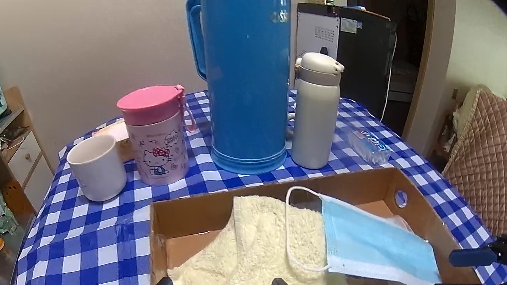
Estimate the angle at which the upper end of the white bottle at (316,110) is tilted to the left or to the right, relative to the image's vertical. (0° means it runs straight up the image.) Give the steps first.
Ends: upper (319,52); lower (309,169)
Result: 5 deg to the right.
